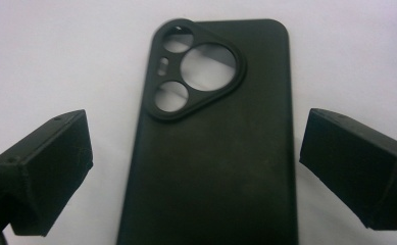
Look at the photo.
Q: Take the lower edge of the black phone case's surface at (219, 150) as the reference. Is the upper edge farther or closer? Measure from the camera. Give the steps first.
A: Normal (right, down, forward): (-0.08, -0.32, -0.94)
Result: Farther
